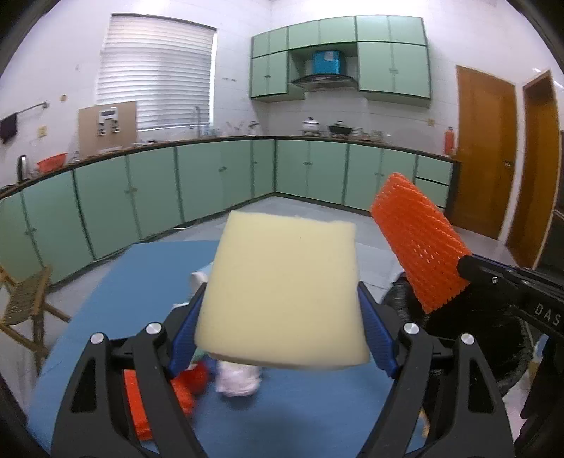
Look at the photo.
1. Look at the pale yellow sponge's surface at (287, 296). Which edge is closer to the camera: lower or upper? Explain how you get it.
Normal (right, down, forward): x=0.08, y=-0.65, z=-0.75
Result: The lower edge
